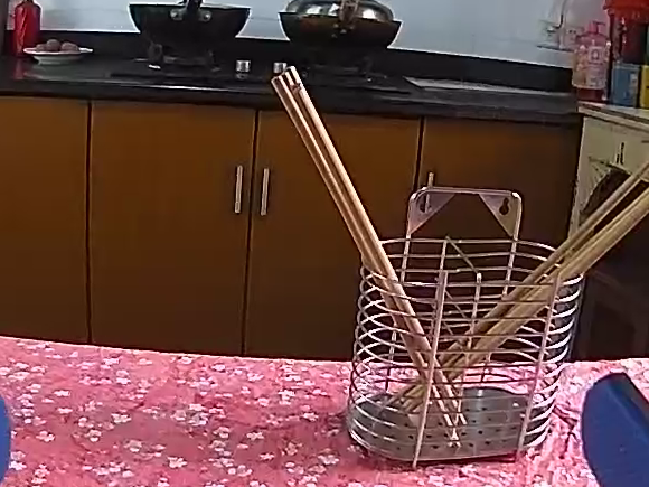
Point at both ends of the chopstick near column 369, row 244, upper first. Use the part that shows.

column 280, row 67 and column 456, row 422

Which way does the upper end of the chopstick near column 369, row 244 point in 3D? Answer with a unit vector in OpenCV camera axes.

(-0.44, -0.88, -0.16)

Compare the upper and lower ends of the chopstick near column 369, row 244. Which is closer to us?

upper

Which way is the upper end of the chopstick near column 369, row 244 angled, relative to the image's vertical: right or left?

left

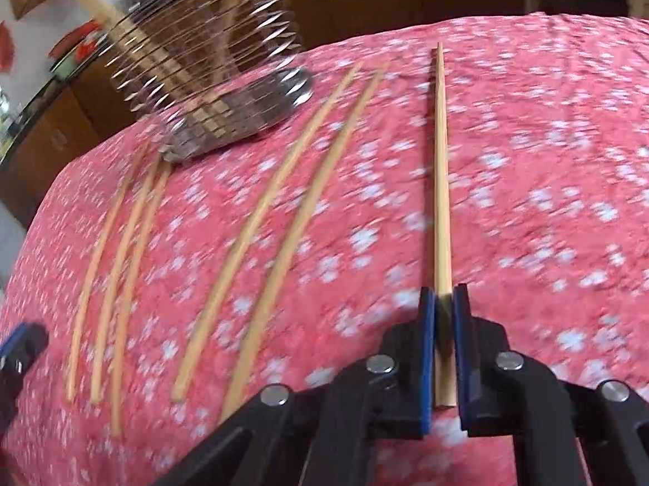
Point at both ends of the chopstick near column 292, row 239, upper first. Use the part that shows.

column 385, row 65 and column 227, row 424

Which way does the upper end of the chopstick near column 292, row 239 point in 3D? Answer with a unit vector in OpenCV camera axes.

(0.34, -0.83, 0.44)

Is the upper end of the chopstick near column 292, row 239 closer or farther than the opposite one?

farther

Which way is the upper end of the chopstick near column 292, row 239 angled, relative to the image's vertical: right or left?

right

